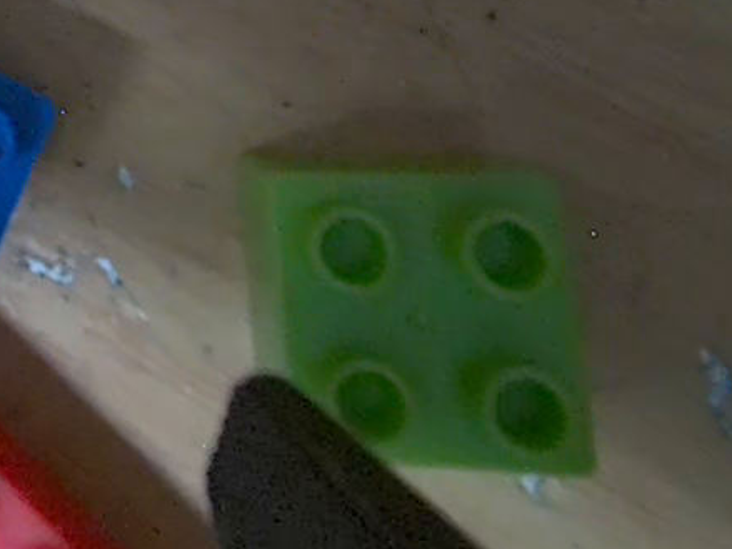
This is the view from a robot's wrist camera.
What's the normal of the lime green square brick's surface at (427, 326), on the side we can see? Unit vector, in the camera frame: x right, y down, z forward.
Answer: (0.26, 0.14, -0.96)
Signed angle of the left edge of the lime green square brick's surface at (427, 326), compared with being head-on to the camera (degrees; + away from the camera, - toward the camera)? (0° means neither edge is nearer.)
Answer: -17
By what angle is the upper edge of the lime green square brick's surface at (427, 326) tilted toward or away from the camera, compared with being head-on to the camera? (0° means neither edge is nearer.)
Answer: toward the camera by 10 degrees
